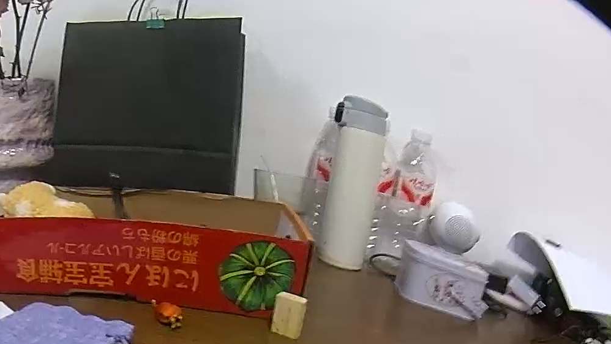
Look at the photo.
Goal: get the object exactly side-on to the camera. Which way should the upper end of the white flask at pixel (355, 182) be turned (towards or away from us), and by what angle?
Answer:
turn it 2 deg away from us
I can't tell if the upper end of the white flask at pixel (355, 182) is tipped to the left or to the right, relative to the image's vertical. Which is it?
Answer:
to the right
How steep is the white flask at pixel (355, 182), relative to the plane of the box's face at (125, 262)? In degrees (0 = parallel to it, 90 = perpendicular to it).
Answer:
2 deg
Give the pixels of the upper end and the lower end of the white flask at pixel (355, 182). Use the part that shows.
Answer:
(368, 99) and (338, 266)
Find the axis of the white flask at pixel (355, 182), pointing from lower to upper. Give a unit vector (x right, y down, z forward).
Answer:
(0.18, -0.98, -0.04)
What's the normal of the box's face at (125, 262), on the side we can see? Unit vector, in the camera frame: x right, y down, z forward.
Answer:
(0.13, 0.10, -0.99)
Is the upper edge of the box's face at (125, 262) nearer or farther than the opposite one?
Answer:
nearer
